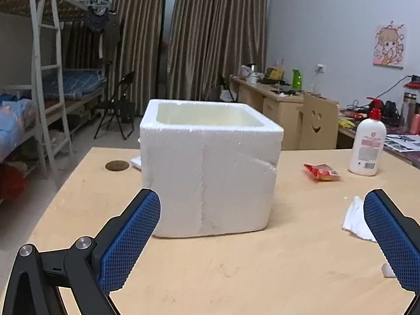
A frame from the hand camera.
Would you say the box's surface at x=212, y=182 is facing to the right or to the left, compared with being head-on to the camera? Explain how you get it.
Normal (right, down, forward): x=0.17, y=0.40, z=-0.90
Result: right
